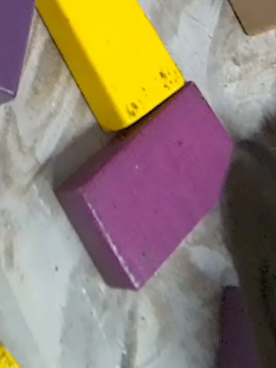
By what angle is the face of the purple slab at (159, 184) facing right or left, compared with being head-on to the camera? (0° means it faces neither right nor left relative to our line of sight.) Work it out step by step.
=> Normal (right, down, forward): [0.54, -0.10, -0.84]
Result: 34 degrees right.
